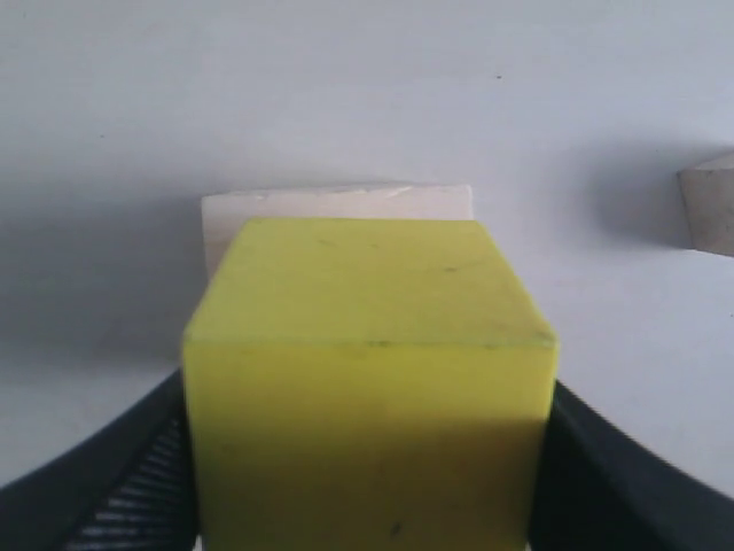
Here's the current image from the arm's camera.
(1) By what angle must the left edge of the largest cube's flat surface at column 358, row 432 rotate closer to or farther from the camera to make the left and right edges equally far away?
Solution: Turn it 2 degrees farther from the camera
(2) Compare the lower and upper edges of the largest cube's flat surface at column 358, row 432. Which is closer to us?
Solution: The upper edge
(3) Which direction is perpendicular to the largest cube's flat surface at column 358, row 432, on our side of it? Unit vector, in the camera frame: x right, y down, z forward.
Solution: [0.03, 0.40, -0.91]
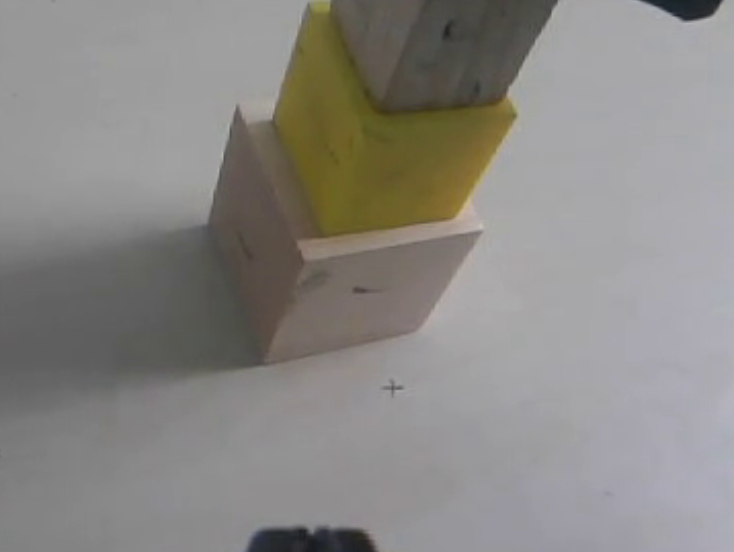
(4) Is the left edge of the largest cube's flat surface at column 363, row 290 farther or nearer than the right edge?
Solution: Nearer
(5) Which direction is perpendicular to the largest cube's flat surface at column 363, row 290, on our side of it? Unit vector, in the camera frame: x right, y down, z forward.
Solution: [0.38, 0.81, -0.46]
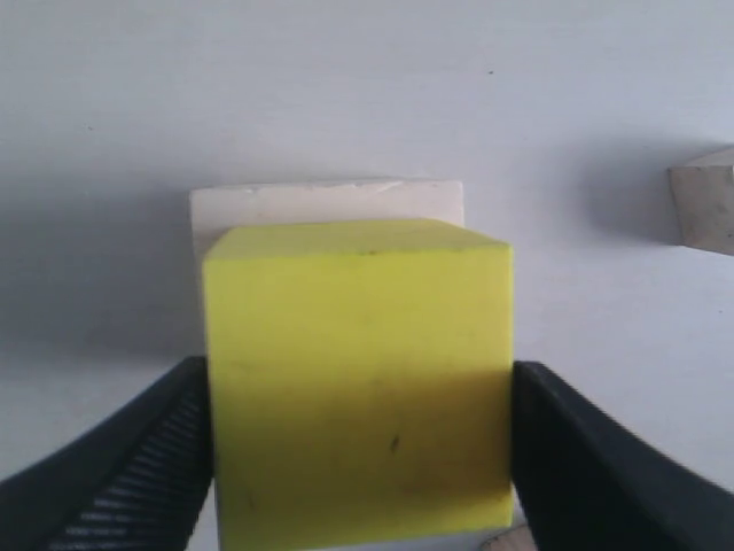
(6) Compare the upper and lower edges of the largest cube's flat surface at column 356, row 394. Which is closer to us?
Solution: The upper edge
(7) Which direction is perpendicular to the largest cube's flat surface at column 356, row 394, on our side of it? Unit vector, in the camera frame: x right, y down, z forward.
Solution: [0.15, 0.16, -0.98]
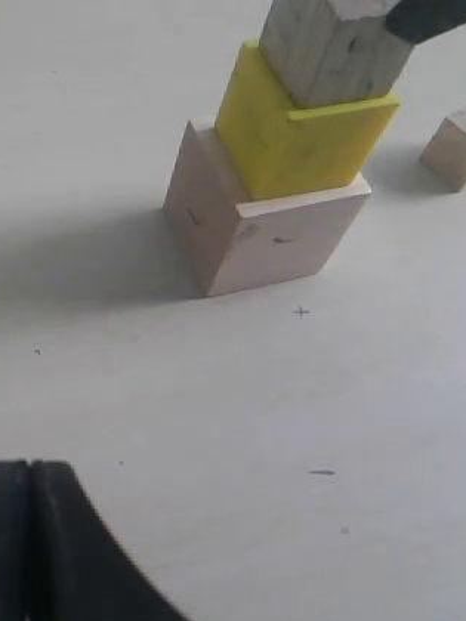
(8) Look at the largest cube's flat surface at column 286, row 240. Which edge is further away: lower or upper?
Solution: The lower edge
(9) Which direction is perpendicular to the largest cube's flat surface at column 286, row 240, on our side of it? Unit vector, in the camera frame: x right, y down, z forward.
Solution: [0.39, 0.81, -0.43]
